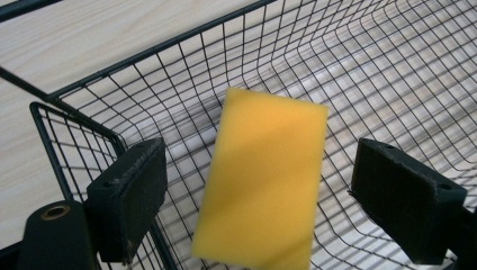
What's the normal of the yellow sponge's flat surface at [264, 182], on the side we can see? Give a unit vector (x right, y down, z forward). x=0.02, y=-0.25, z=-0.97
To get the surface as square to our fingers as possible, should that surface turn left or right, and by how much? Turn it 1° left.
